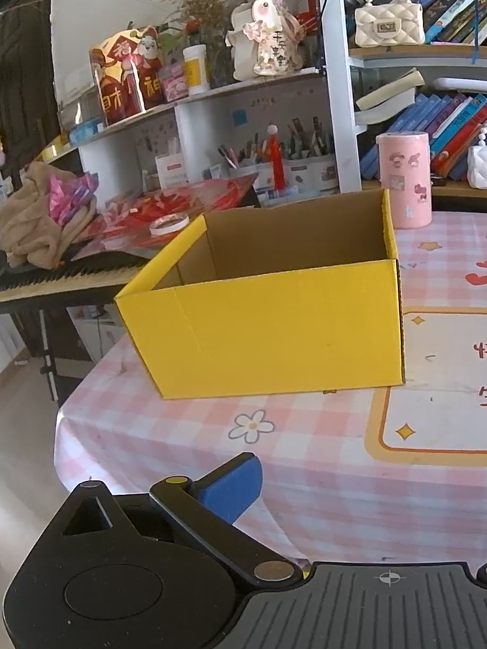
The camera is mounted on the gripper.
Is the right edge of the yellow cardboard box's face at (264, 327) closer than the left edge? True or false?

True

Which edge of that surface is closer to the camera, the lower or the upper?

Upper

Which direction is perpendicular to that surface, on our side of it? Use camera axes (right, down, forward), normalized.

x=-0.24, y=0.56, z=-0.79

